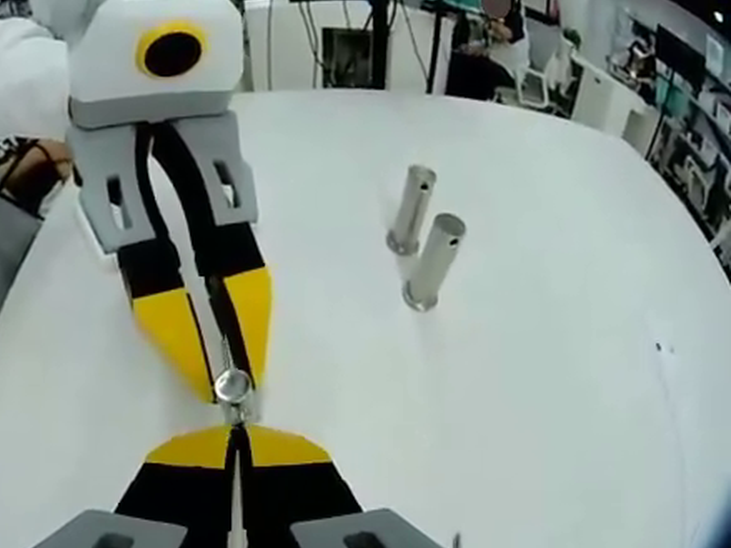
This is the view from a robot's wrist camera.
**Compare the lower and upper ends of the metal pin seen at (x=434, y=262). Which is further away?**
lower

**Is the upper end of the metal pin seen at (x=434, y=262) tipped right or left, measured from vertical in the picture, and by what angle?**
24° right

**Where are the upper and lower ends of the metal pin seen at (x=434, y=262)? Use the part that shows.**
(x=454, y=215) and (x=412, y=308)

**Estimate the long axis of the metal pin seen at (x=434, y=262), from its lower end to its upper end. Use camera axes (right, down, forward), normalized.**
(0.20, -0.66, -0.73)

